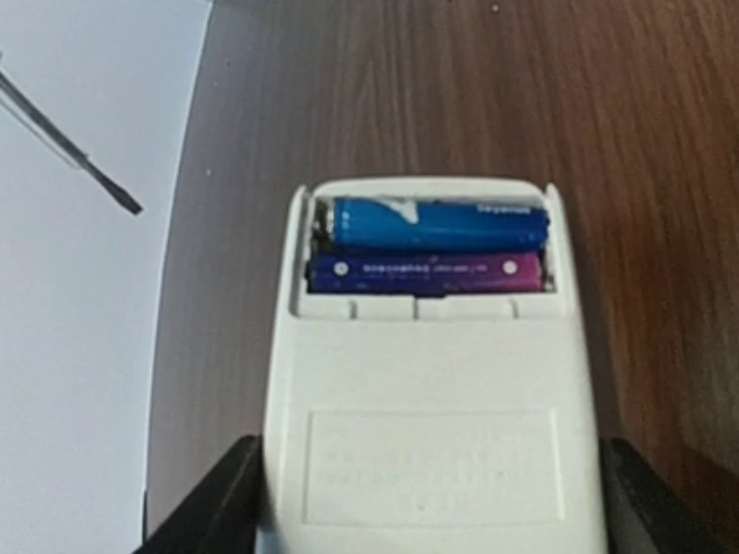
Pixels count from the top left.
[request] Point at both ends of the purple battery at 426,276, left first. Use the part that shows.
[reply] 309,276 and 543,273
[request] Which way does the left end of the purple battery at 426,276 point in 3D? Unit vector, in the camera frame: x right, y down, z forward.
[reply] (-1.00, 0.00, 0.05)
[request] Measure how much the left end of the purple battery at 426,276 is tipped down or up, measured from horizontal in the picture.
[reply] 0 deg
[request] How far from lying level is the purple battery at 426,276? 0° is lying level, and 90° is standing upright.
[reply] 58 deg
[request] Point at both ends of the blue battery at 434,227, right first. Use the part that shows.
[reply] 547,229 and 321,224
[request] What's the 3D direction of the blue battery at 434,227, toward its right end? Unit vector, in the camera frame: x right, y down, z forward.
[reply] (1.00, 0.03, -0.06)
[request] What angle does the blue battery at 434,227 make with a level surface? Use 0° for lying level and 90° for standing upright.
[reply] 58 deg
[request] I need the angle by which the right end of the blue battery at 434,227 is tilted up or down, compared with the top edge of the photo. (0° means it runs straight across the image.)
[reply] Down by 1 deg
